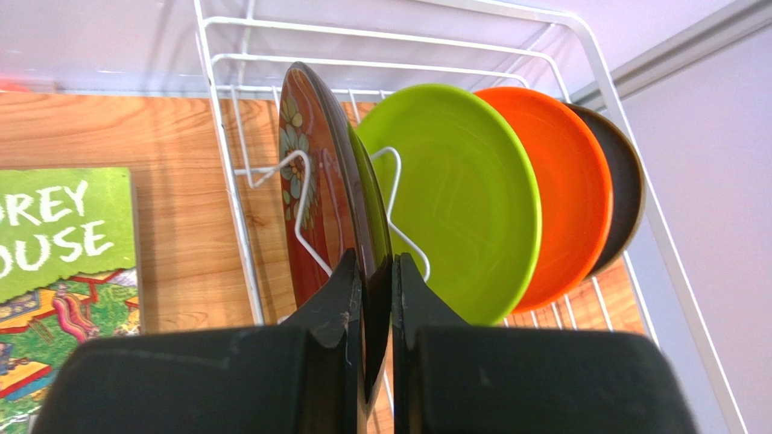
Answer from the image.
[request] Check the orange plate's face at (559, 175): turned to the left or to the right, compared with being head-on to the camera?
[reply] to the left
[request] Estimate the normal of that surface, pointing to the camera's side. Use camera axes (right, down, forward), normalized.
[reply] x=-0.65, y=0.03, z=-0.76
